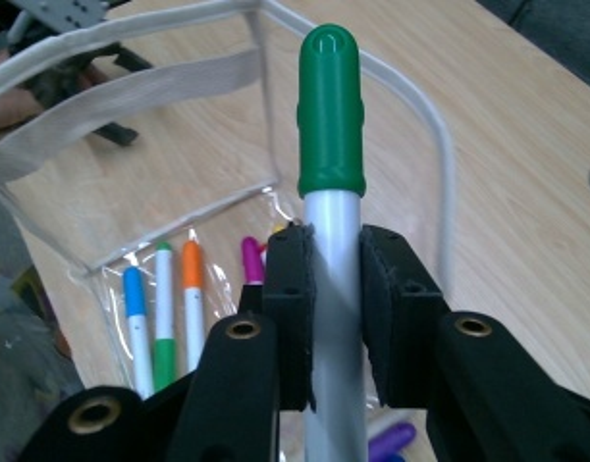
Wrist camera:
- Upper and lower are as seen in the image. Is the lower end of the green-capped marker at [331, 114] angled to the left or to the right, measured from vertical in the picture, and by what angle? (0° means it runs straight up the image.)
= right by 1 degree
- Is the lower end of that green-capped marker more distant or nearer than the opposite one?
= nearer
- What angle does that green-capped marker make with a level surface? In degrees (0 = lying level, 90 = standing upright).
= 13 degrees
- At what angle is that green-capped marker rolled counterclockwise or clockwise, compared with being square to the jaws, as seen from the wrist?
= 0 degrees
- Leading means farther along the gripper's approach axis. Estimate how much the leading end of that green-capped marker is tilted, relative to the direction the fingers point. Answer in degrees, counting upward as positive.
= 59
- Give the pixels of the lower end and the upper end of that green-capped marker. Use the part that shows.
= [333, 196] and [329, 23]
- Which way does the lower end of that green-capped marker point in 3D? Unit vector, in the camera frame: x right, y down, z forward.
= [0.00, 0.97, -0.23]
